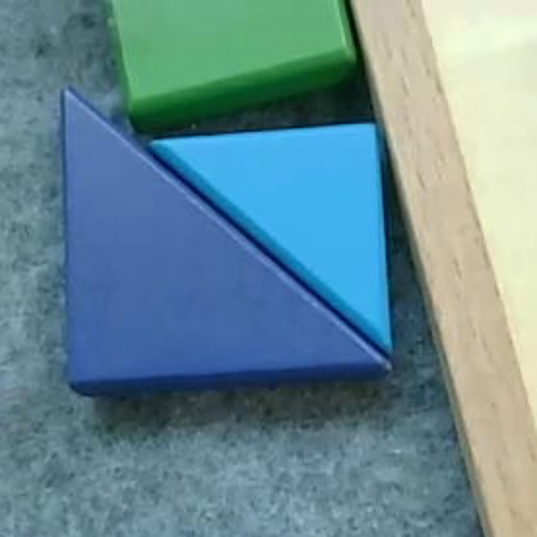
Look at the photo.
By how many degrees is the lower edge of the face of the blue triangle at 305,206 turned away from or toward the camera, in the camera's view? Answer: 20° toward the camera
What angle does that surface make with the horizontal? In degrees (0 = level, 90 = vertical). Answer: 2°
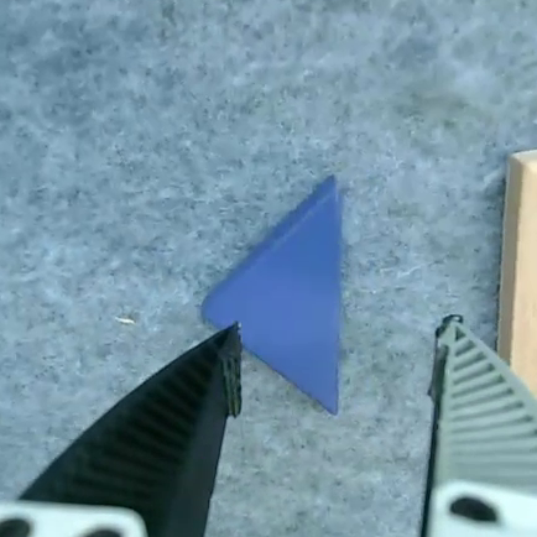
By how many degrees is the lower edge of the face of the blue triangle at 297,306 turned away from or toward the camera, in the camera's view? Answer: 31° away from the camera
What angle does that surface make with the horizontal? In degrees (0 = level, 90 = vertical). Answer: 0°
